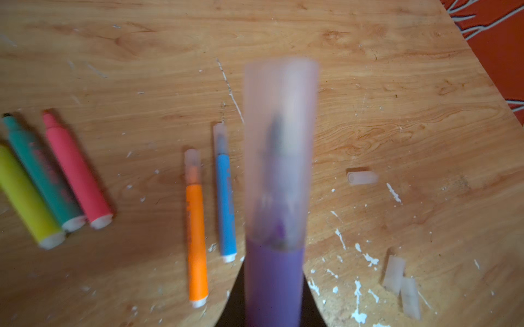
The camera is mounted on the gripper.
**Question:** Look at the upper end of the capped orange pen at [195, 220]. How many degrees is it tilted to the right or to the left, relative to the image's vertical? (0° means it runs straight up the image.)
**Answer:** 3° to the left

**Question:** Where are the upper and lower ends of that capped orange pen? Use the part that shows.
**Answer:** [190, 148] and [200, 307]

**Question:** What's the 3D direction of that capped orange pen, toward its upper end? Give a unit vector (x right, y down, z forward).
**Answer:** x=-0.17, y=-0.95, z=0.27

